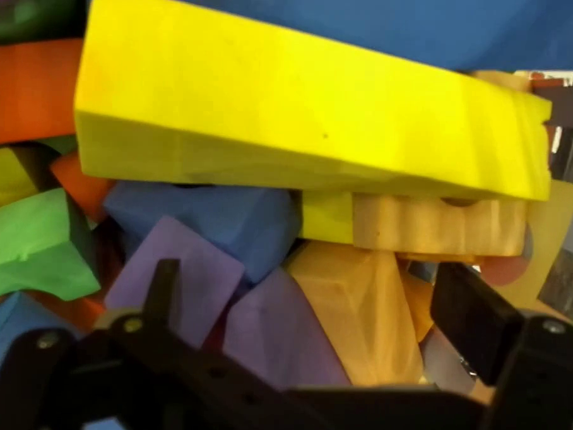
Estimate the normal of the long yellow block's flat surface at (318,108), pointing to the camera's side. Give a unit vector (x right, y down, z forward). [0.34, -0.12, -0.93]
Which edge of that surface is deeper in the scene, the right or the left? Right
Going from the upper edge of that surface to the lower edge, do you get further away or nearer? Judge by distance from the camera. Nearer
